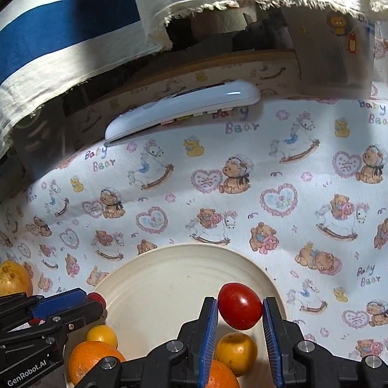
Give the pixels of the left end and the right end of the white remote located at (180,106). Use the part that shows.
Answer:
(103,134) and (259,90)
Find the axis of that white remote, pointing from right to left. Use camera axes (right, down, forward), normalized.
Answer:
x=-0.93, y=0.13, z=0.35
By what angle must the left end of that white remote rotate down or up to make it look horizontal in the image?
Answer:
Turn it up by 16°.
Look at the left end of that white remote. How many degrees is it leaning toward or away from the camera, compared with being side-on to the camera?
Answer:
Away by 23°.
